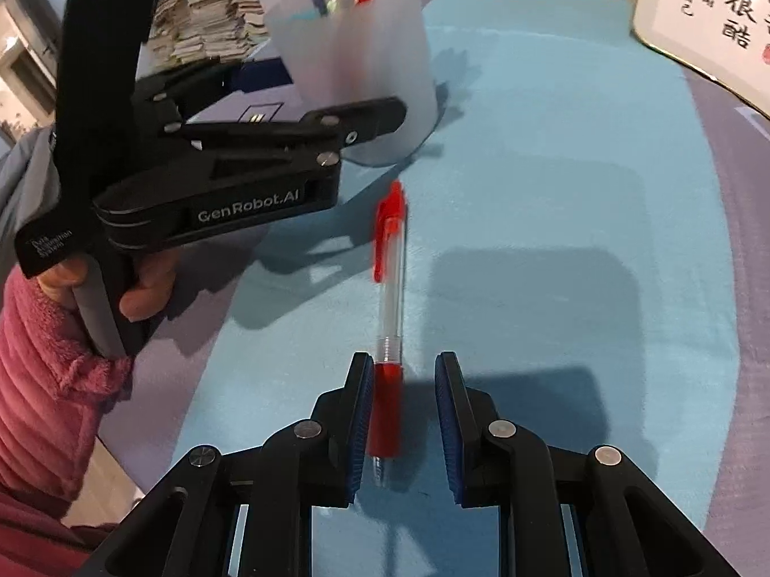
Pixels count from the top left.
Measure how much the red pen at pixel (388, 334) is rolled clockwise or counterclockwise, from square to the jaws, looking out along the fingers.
CW by 1 degree
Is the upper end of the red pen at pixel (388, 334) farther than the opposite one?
yes
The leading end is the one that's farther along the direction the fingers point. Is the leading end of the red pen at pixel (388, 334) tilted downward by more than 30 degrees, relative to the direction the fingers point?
no
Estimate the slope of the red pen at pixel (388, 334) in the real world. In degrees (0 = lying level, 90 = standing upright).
1 degree
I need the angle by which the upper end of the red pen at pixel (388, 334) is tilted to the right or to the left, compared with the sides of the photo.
right by 1 degree
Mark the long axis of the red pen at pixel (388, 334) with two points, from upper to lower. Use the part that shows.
(393, 181) and (385, 486)
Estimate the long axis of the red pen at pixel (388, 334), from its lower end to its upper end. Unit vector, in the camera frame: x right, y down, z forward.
(0.03, -0.91, 0.41)
